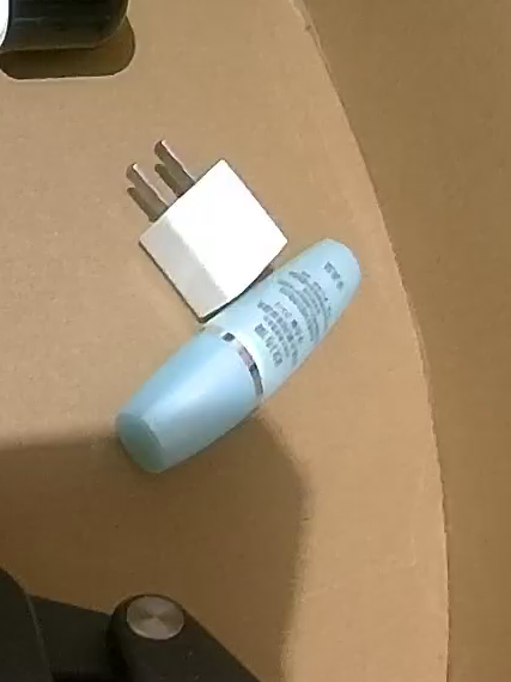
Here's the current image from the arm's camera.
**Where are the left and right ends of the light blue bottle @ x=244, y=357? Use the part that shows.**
x=129, y=454 and x=350, y=251

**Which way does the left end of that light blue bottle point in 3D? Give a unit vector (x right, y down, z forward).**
(-0.65, 0.55, -0.52)

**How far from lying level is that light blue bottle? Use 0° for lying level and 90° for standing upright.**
3 degrees

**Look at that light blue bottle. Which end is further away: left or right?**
right

